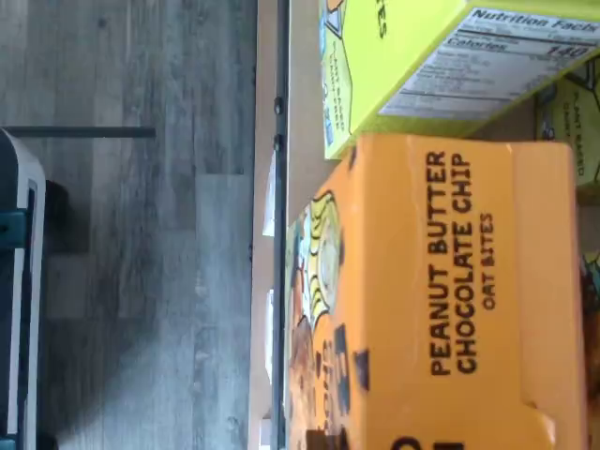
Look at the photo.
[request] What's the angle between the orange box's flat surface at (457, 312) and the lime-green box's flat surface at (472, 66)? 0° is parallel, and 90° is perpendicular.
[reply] 89°
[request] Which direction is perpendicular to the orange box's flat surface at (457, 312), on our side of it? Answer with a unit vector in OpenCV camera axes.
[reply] x=0.06, y=-0.12, z=-0.99
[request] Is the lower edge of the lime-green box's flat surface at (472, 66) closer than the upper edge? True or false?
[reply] false
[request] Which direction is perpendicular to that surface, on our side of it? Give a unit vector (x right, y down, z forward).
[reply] x=-0.02, y=0.99, z=-0.14
